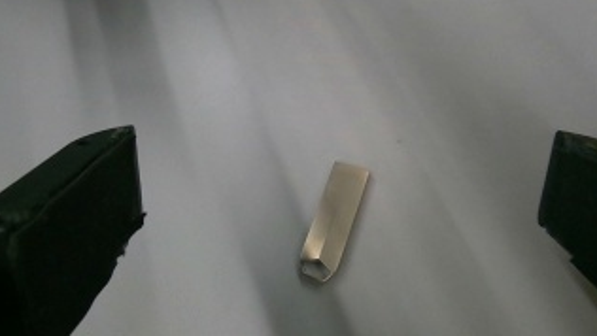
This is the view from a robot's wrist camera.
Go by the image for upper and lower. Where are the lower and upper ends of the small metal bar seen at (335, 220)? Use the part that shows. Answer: (314, 279) and (355, 165)
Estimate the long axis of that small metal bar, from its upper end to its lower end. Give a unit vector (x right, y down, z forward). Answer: x=-0.37, y=0.88, z=-0.29
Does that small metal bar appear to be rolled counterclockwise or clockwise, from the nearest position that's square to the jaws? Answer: clockwise
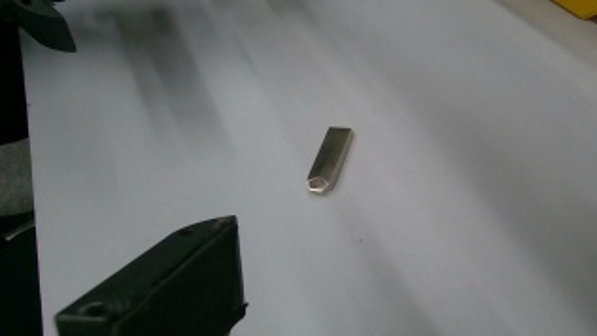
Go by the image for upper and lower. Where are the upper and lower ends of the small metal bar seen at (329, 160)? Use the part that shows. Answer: (343, 126) and (315, 193)
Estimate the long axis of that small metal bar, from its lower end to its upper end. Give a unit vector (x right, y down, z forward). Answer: x=0.36, y=-0.79, z=0.49
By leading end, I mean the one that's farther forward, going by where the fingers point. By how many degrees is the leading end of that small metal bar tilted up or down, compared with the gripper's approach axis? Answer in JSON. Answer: {"direction": "up", "degrees": 41}
